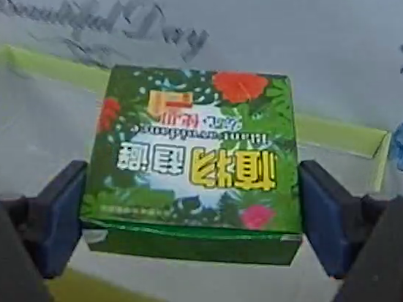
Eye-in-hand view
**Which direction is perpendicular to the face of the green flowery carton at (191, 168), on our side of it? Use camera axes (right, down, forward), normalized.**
x=0.01, y=-0.53, z=-0.85

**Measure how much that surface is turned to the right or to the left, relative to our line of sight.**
0°.

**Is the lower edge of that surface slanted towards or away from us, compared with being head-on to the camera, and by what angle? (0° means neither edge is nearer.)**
Towards by 30°.

